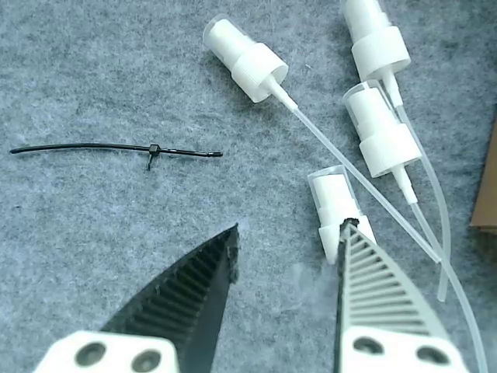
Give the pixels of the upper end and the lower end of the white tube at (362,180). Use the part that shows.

(293,108) and (440,260)

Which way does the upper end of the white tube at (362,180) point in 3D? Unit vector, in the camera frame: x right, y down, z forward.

x=-0.65, y=-0.74, z=0.16

